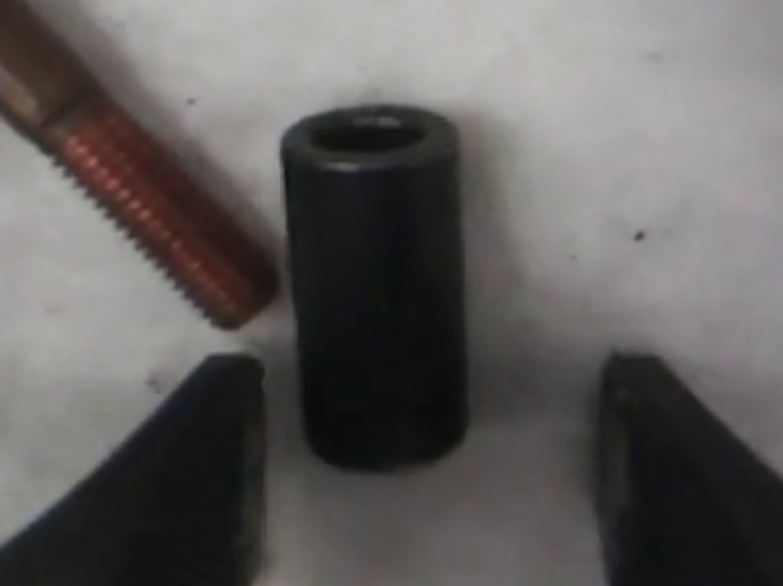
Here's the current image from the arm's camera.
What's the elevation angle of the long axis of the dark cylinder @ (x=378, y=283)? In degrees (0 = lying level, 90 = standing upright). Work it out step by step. Ends: lower (x=388, y=469); upper (x=369, y=107)
Axis, upper to lower (right, down, forward): [0.05, 0.92, 0.39]
Up: [-0.14, 0.42, -0.89]
Result: 2 deg
